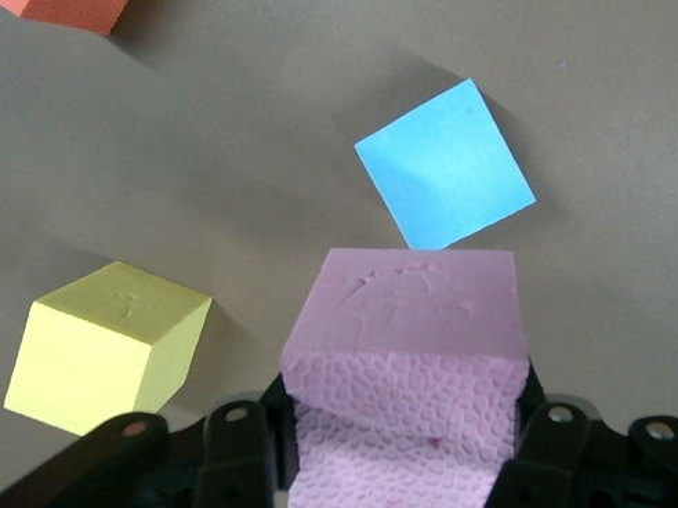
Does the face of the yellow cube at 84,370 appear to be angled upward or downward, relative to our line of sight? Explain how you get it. Normal (right, down, forward): [-0.23, 0.28, -0.93]
Result: downward
